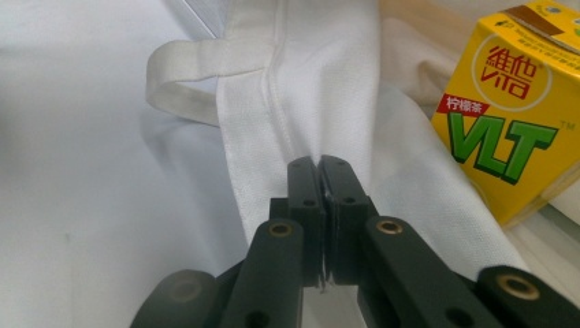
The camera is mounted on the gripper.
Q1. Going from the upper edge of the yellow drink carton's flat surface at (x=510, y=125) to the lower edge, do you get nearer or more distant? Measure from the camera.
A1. More distant

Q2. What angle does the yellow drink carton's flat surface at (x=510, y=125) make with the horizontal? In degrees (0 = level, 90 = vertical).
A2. 87 degrees

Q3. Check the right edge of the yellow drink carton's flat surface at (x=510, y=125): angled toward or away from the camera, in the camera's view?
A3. Toward

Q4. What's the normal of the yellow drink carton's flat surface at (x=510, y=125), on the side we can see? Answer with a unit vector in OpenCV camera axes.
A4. (-0.91, 0.25, -0.34)

